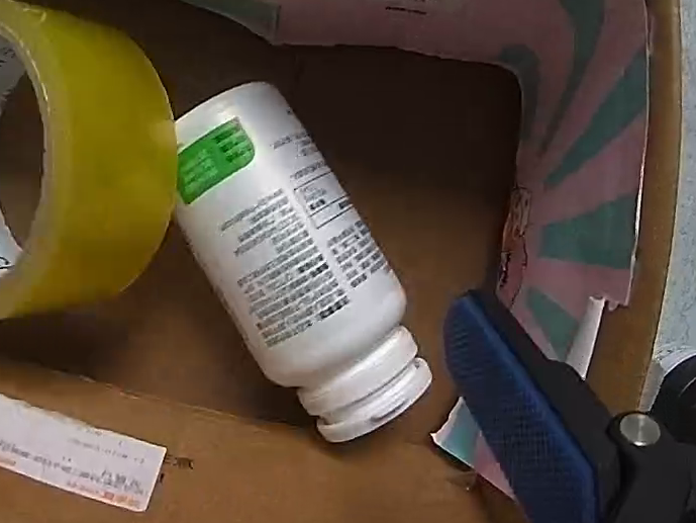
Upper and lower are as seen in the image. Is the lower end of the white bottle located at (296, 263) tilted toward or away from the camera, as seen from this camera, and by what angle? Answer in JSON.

{"direction": "away", "degrees": 7}

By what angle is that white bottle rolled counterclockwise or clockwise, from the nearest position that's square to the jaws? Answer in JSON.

{"direction": "counterclockwise", "degrees": 31}

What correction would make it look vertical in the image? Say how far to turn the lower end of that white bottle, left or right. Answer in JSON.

{"turn": "left", "degrees": 28}

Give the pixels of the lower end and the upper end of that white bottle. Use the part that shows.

(381, 425) and (208, 100)

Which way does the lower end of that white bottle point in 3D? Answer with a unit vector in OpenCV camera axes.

(0.47, 0.87, 0.15)

